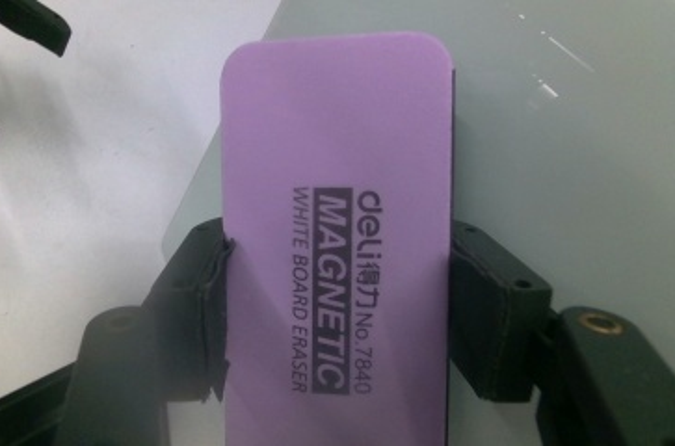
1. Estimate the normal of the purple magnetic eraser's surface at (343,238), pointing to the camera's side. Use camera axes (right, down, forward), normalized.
[-0.06, 0.03, -1.00]
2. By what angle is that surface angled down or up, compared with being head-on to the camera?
4° down
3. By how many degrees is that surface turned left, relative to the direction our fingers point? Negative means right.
10
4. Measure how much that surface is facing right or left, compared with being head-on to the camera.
3° left
